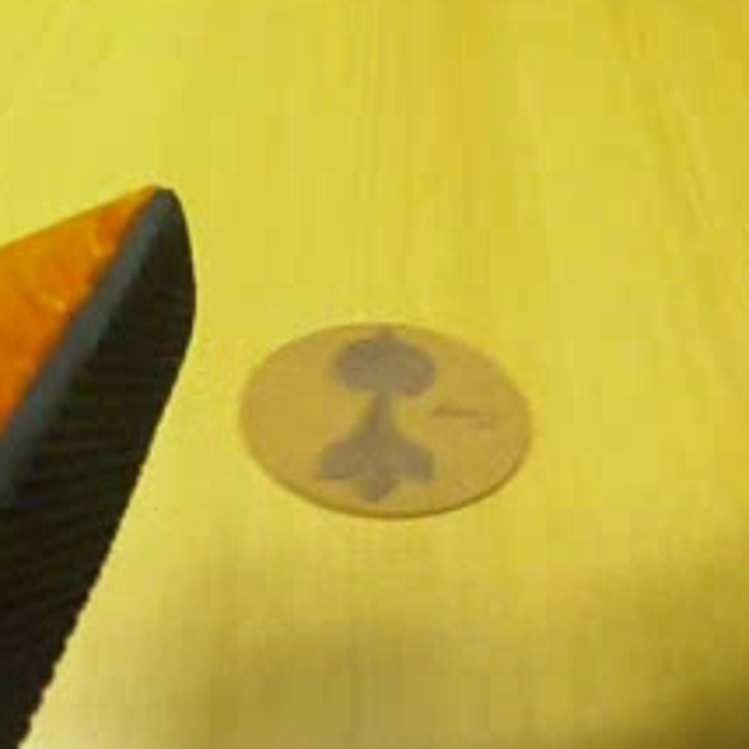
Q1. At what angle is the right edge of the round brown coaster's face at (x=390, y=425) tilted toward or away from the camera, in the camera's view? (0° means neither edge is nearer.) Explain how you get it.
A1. Normal (right, down, forward): [0.06, -0.54, -0.84]
Result: 5° away

